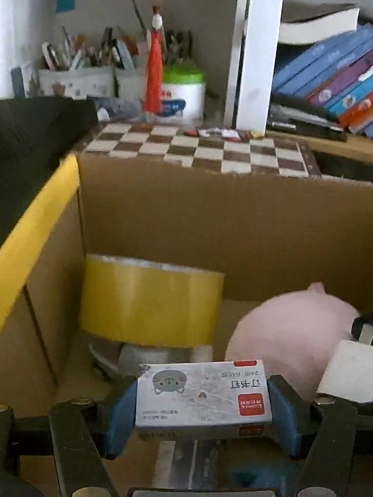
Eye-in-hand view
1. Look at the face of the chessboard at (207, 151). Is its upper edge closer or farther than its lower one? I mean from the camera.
Farther
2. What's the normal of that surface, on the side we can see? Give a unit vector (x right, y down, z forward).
x=0.05, y=-0.79, z=-0.61
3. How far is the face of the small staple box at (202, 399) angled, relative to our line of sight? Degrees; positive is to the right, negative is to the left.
-2
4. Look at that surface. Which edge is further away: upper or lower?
The upper edge
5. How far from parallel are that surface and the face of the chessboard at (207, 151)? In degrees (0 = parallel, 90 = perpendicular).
6 degrees
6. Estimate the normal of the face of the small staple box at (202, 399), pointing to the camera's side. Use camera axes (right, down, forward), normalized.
x=-0.05, y=-0.81, z=-0.58
